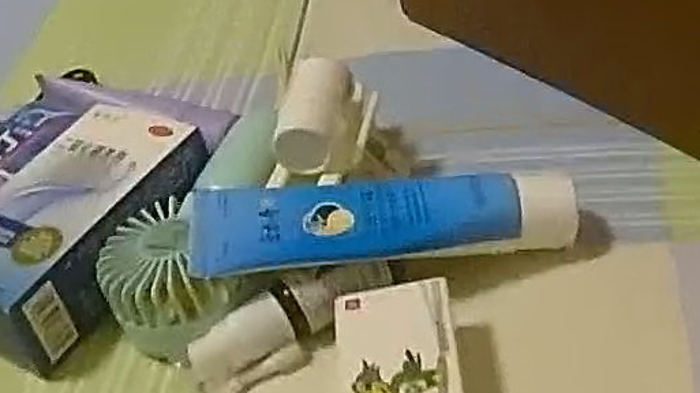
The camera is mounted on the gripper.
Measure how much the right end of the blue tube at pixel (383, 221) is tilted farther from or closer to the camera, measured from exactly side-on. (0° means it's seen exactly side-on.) closer to the camera by 3 degrees
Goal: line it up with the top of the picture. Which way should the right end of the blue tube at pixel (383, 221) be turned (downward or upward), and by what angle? turn it downward by 4 degrees
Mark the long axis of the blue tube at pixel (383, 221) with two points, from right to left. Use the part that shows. (576, 207) and (189, 236)
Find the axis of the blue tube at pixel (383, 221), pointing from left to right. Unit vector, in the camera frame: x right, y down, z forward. (0.99, -0.08, -0.09)
